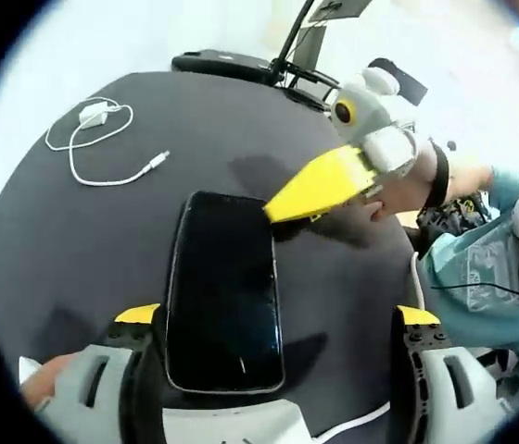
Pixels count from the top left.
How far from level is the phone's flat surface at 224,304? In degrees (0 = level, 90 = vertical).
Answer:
1°.
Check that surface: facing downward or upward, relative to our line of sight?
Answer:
Upward.
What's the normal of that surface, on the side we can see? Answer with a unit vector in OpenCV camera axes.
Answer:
(0.26, -0.58, -0.77)
